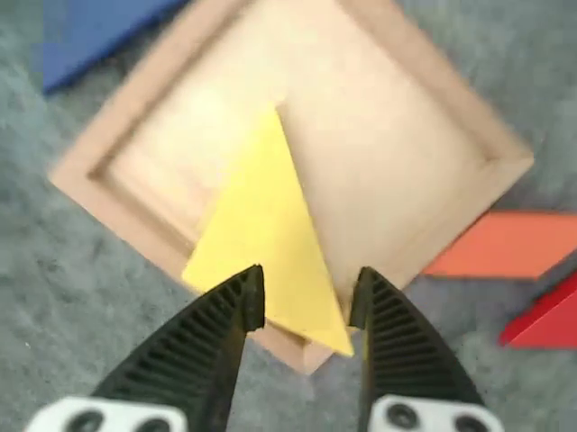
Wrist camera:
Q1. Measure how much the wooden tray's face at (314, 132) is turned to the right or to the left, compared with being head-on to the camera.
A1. 5 degrees to the right

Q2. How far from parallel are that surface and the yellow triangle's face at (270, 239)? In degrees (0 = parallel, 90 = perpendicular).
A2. 4 degrees

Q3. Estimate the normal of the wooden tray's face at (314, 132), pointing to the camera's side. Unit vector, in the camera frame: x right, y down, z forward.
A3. (0.02, 0.23, -0.97)

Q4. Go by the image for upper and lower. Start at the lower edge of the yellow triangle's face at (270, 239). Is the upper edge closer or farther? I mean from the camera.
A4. closer

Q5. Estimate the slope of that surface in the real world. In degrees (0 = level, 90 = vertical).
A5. 5 degrees

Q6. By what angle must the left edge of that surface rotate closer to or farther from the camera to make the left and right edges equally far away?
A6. 0 degrees

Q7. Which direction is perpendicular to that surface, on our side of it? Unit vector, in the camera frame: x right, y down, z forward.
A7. (0.04, 0.16, -0.99)

